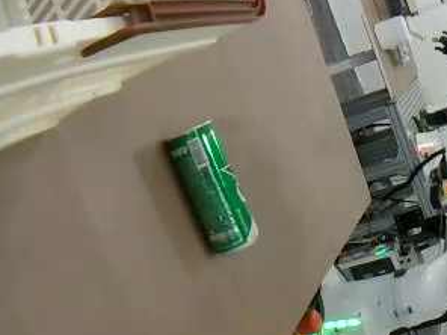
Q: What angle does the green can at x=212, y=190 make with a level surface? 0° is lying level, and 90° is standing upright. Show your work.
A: Ends: lower x=240, y=249; upper x=187, y=130
Axis, upper to lower (right, down, forward): (0.41, 0.91, 0.08)
Up: (0.83, -0.28, -0.48)
Result: 3 degrees
